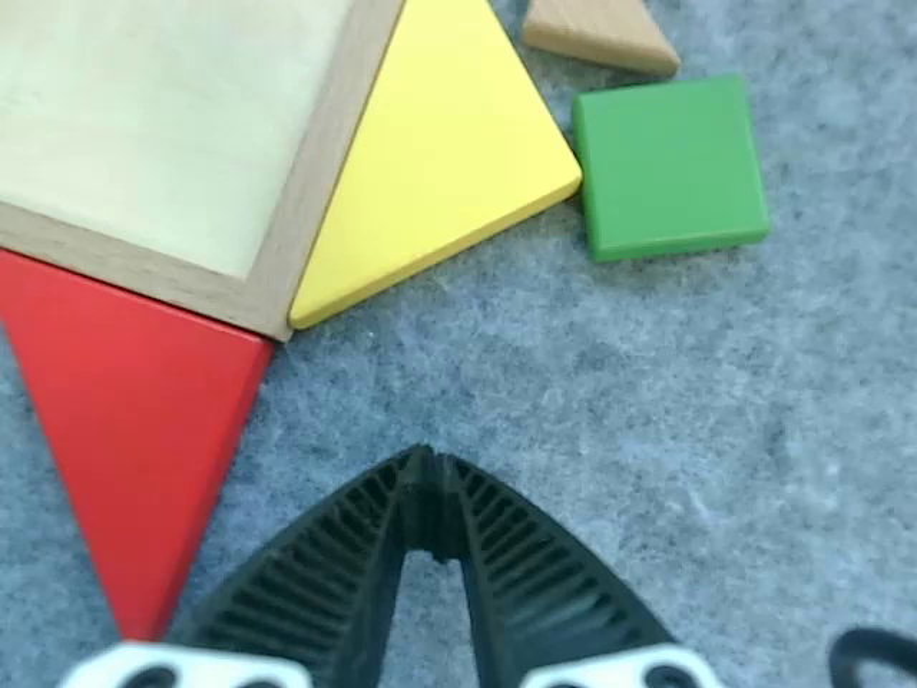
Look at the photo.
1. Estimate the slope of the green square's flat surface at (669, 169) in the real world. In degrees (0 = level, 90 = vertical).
2°
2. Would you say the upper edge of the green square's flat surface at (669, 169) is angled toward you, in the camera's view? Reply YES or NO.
NO
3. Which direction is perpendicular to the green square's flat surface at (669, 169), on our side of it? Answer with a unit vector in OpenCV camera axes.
[-0.08, -0.16, -0.98]
